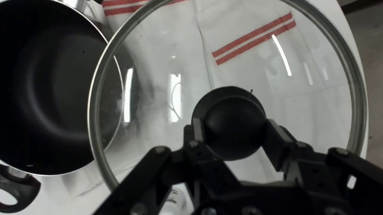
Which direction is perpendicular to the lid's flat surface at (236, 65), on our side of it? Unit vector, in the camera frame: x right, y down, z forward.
x=-0.04, y=0.13, z=-0.99
